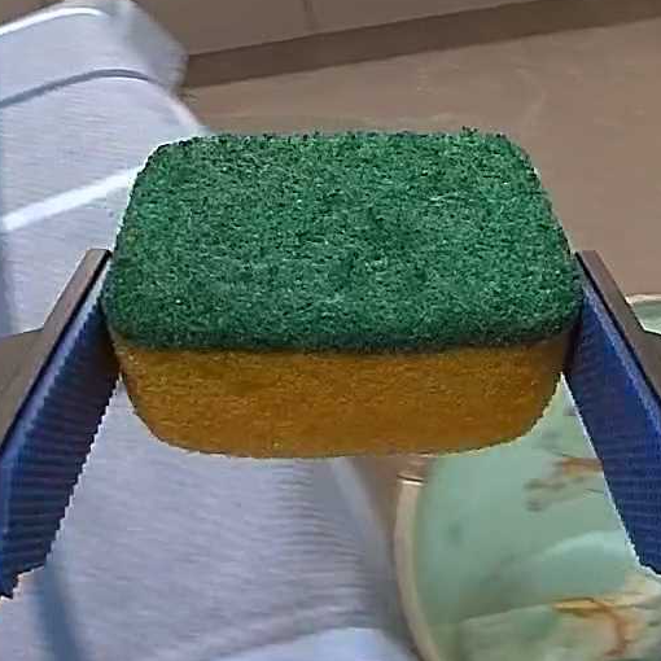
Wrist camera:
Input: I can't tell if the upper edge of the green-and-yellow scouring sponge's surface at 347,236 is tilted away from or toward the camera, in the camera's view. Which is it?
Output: Away.
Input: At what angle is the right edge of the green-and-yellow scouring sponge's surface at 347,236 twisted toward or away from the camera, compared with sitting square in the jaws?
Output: Away by 1 degree.
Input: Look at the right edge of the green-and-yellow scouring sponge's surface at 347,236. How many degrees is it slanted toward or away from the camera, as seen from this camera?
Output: Away by 2 degrees.
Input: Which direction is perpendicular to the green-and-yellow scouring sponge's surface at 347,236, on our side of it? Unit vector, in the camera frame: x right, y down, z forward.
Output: (0.01, -0.69, -0.72)
